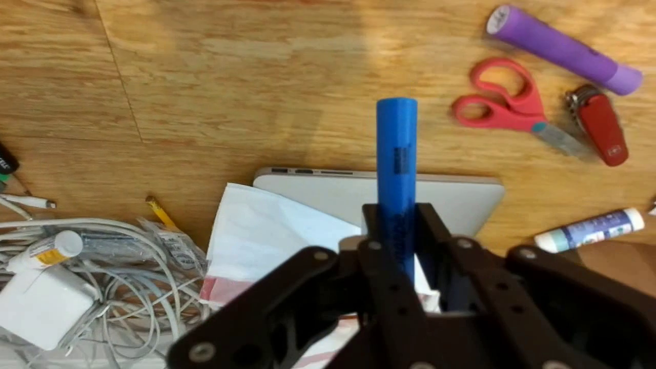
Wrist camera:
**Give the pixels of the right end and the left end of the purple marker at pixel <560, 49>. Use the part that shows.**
<637, 88> and <491, 15>

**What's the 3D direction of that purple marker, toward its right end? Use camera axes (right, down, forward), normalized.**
[0.91, 0.23, 0.34]

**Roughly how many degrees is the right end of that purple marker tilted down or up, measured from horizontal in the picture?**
down by 27°

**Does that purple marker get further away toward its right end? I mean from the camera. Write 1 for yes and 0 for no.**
1

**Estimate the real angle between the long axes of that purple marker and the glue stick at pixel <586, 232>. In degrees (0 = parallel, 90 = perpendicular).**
52°

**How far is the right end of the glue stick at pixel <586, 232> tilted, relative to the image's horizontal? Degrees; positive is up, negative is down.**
15

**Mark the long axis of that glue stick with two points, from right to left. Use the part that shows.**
<643, 217> and <535, 245>

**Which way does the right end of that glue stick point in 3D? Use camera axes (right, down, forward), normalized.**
[0.88, -0.33, -0.33]

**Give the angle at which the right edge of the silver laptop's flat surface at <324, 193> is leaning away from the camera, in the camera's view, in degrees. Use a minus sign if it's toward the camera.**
6

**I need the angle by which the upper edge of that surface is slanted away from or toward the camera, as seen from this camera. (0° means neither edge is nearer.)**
toward the camera by 44°

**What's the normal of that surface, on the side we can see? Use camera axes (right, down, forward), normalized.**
[0.09, 0.67, -0.74]

